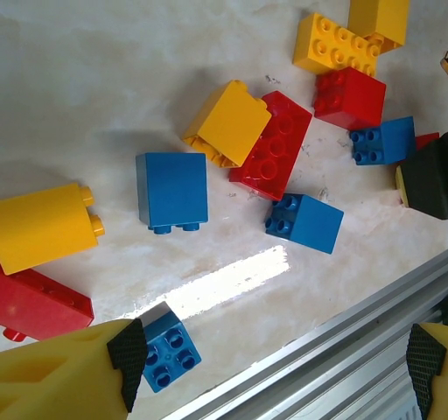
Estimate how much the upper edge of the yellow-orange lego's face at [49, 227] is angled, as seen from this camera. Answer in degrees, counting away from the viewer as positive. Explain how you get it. Normal (right, down, forward): (0.38, 0.06, -0.92)
Result: -6
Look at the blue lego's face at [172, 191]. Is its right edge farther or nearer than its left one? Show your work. Normal (right, down, forward): (0.38, 0.09, -0.92)
Result: farther
